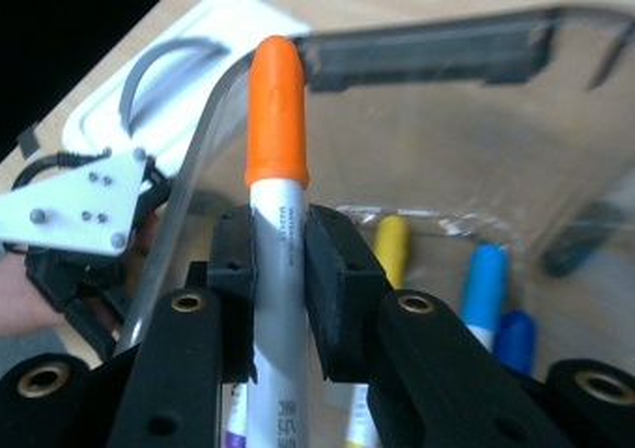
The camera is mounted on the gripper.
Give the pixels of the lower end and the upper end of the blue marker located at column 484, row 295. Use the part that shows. column 478, row 347 and column 489, row 243
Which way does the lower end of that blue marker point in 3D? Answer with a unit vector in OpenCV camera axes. x=-0.24, y=0.88, z=-0.41
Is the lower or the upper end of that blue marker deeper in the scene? upper
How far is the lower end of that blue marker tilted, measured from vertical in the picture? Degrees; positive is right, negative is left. -6
